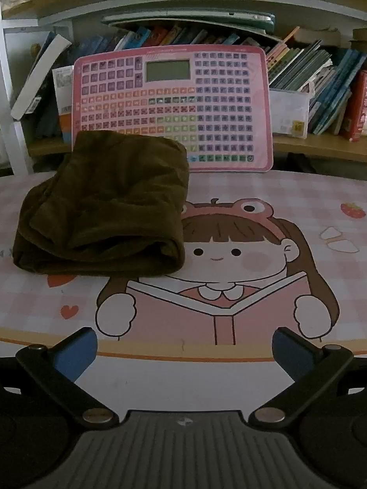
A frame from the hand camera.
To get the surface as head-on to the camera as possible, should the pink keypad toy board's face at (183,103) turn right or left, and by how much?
Turn it right by 2°.
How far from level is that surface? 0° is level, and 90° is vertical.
63°.
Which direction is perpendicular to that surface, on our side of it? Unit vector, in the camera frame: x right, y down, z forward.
x=-0.03, y=0.20, z=-0.98
